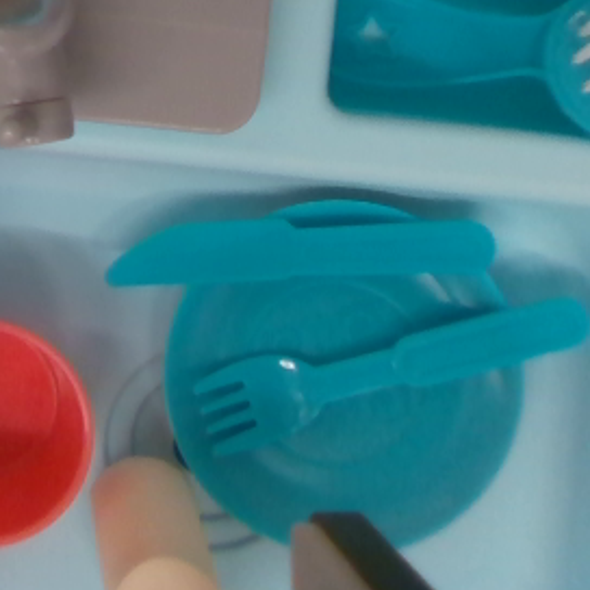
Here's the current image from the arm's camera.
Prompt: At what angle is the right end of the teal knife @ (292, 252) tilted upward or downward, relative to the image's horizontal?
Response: Up by 1°

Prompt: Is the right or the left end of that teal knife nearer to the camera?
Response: Left

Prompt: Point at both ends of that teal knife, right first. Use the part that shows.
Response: (494, 248) and (105, 256)

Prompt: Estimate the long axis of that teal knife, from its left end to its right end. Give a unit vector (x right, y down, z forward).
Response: (0.98, -0.04, 0.20)

